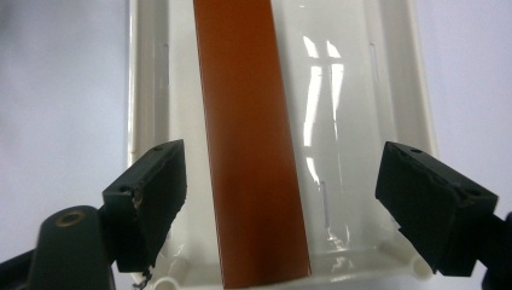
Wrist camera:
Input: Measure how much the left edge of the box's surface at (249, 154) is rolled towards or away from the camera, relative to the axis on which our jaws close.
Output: Towards by 4°.
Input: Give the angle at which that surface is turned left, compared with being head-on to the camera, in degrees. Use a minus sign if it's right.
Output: -3
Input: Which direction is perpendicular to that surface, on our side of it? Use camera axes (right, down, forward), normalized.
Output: x=0.08, y=-0.13, z=-0.99
